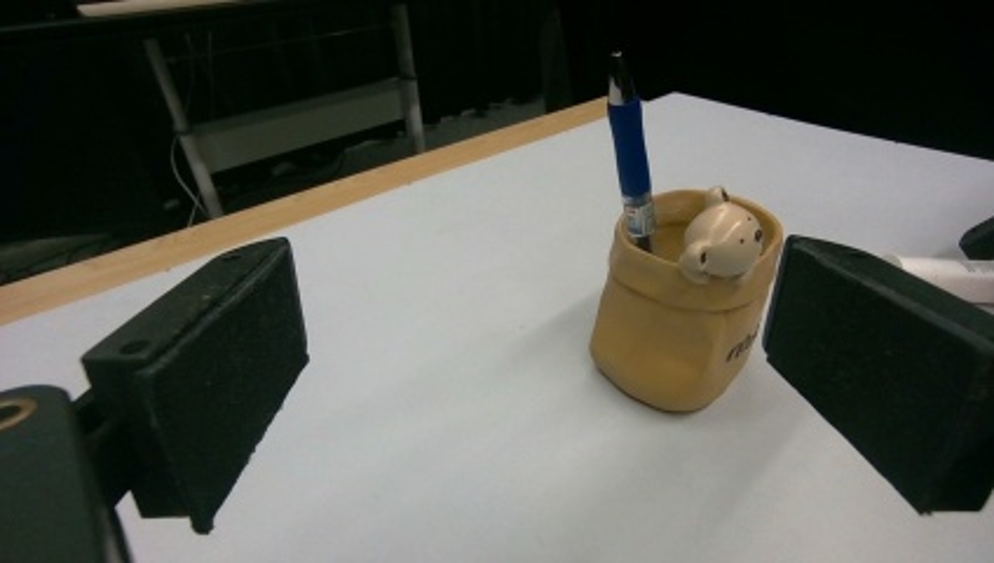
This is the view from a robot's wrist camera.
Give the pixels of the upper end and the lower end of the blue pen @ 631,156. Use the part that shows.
615,52 and 645,252
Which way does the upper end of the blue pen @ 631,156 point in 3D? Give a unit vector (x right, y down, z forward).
x=-0.29, y=-0.72, z=-0.63
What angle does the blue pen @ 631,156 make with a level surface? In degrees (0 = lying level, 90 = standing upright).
74°
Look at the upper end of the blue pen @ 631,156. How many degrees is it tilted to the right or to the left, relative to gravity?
To the left by 13°
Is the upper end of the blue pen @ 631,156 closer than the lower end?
Yep
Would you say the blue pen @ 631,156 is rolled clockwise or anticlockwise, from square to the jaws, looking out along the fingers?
Anticlockwise
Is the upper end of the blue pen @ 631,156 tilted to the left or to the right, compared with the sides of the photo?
To the left
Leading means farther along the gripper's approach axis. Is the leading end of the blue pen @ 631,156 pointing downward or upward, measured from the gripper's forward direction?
Downward
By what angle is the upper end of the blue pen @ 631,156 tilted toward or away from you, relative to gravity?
Toward me by 9°
